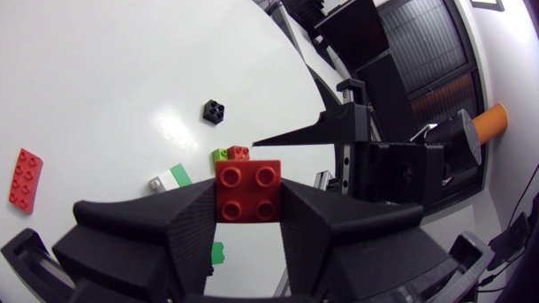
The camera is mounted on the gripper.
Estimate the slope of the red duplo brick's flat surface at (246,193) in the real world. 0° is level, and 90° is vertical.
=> 44 degrees
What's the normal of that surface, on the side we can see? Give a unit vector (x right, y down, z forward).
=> (0.17, -0.05, -0.98)
